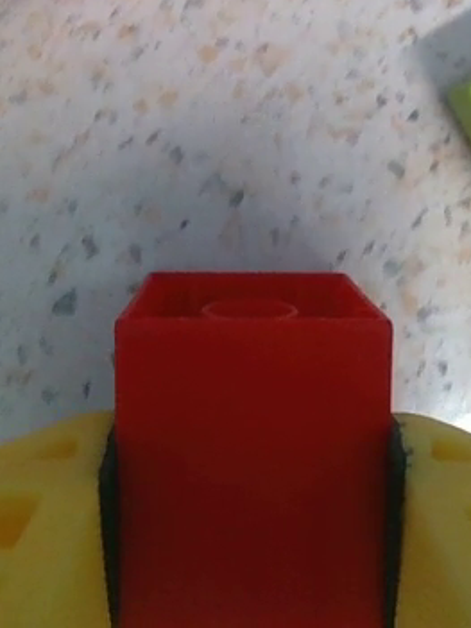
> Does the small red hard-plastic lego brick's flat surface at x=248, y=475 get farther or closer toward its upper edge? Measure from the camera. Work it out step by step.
Normal (right, down, forward): x=0.03, y=0.16, z=-0.99
Result: closer
